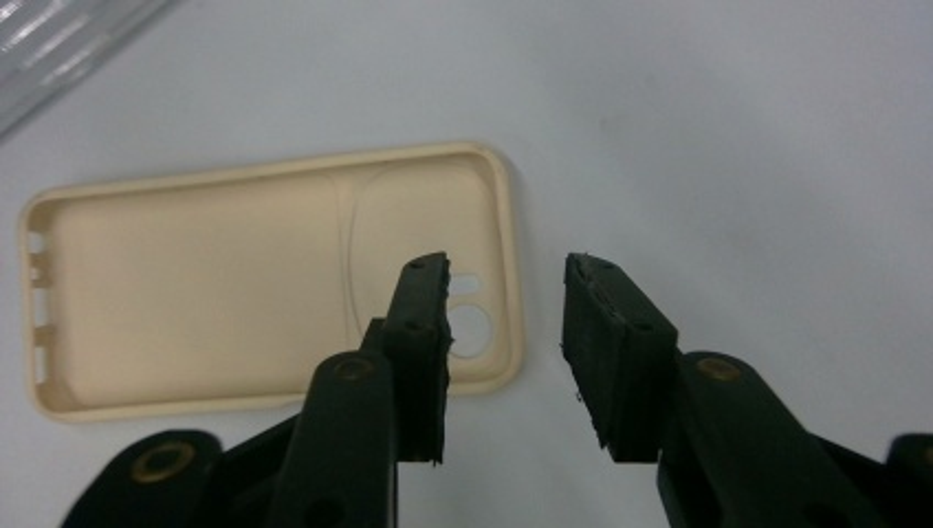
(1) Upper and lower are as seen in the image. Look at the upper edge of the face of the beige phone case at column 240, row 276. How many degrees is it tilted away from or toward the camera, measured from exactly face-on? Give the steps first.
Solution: Normal (right, down, forward): x=-0.06, y=-0.03, z=-1.00
Result: Away by 1 degree.
